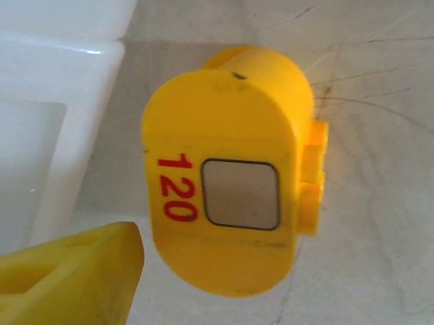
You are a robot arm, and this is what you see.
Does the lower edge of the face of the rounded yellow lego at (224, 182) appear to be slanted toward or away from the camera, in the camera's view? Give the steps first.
Normal (right, down, forward): [-0.33, 0.46, -0.82]
Result: away
